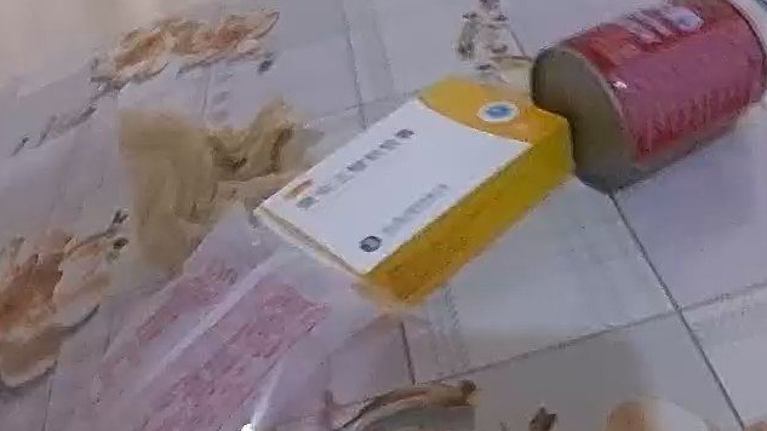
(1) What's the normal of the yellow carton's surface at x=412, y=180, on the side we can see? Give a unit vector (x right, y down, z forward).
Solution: (-0.22, -0.75, -0.63)
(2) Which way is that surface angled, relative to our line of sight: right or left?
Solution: left
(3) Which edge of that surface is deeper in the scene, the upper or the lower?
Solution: upper
